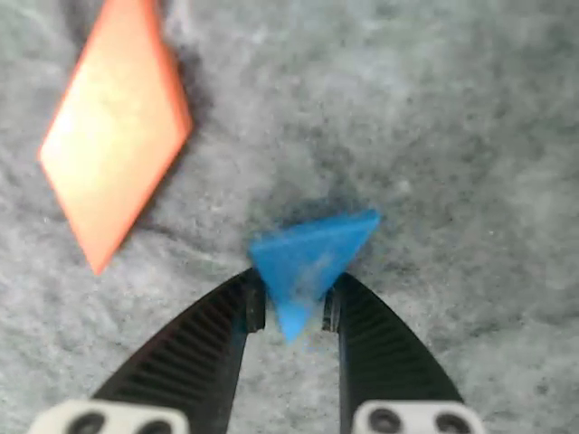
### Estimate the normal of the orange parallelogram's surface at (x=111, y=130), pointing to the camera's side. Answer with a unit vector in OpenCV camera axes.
[-0.08, 0.46, -0.88]

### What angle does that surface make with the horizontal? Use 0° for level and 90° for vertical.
2°

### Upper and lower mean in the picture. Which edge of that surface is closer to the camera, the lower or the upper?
upper

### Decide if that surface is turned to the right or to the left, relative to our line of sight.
left

